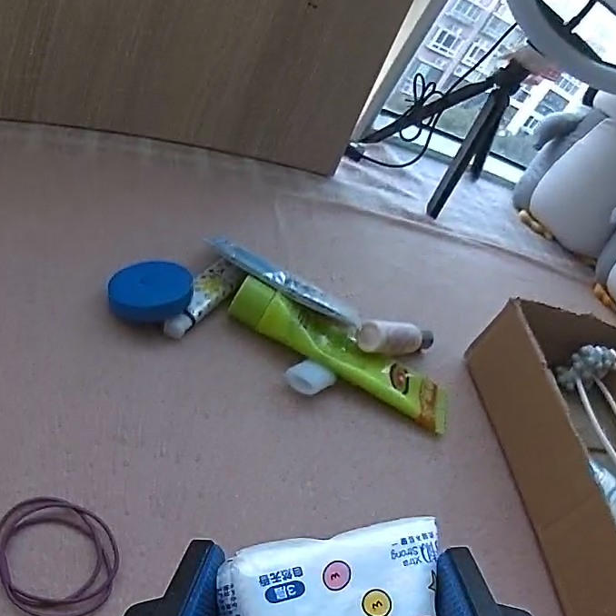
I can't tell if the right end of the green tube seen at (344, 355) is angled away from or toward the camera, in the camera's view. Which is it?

Away

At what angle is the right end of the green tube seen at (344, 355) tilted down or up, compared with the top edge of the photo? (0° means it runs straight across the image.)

30° down

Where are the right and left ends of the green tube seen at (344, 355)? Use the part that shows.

(451, 419) and (236, 293)

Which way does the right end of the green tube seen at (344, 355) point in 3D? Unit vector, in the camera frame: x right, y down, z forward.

(0.85, 0.51, 0.15)

